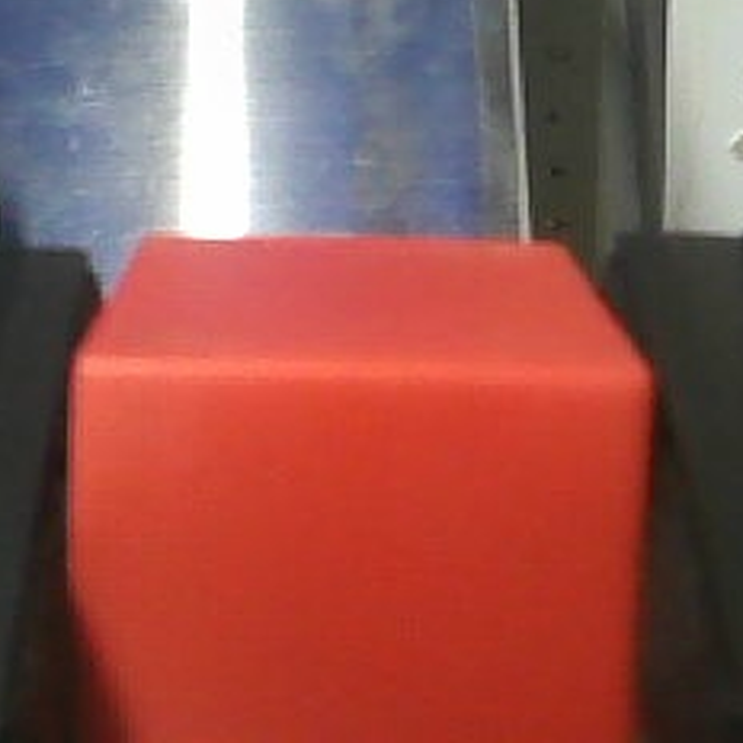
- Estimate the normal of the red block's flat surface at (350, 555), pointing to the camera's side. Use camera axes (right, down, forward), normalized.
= (0.11, 0.35, -0.93)
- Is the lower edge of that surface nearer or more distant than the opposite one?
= more distant
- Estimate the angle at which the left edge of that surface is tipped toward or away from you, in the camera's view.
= 6° toward
